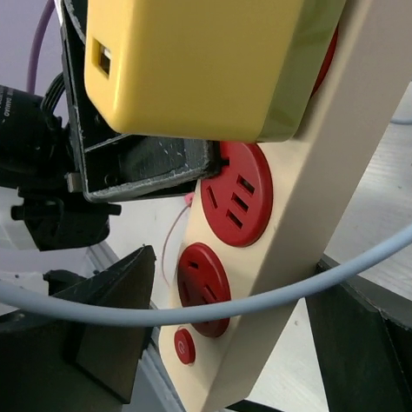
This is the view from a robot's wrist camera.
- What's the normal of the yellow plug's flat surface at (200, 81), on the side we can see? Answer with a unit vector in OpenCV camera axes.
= (0.46, 0.55, -0.70)
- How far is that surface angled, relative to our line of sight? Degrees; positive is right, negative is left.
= 28
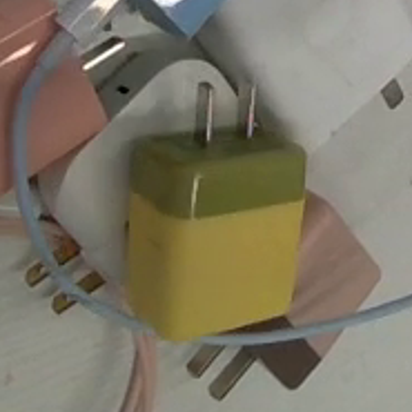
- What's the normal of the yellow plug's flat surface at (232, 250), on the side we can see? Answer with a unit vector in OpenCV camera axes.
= (0.49, 0.39, -0.78)
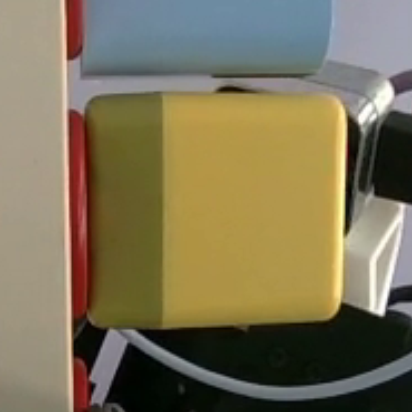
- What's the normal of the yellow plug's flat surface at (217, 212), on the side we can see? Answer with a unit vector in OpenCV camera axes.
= (0.16, 0.02, -0.99)
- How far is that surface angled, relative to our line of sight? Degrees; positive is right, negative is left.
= 10
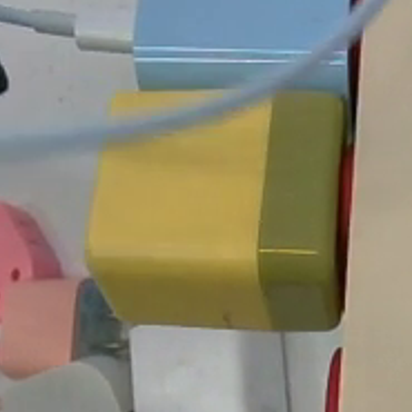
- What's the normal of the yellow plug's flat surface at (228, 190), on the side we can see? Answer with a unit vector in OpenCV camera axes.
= (-0.22, -0.55, -0.80)
